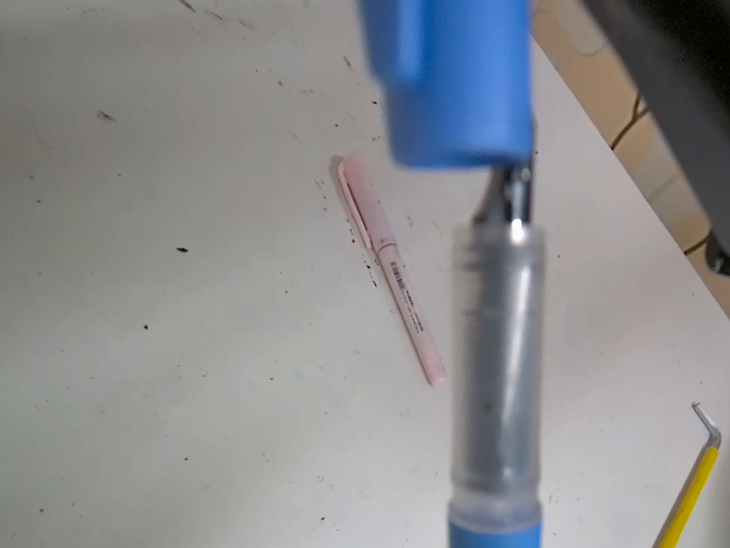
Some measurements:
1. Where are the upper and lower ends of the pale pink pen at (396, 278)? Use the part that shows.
(345, 157) and (440, 383)
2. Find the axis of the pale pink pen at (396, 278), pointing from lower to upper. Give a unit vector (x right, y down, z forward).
[-0.34, -0.81, 0.48]
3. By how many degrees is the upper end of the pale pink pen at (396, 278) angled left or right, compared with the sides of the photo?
23 degrees left
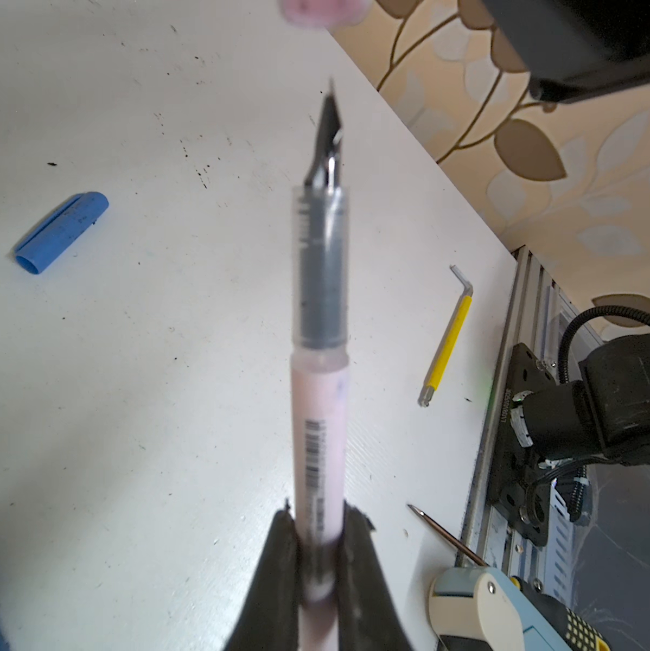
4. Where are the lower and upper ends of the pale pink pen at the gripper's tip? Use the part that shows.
(318, 650) and (321, 90)
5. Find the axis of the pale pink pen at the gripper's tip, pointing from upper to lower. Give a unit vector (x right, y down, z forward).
[-0.01, 0.96, 0.28]
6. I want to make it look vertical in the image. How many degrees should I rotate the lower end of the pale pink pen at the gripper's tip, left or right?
0 degrees
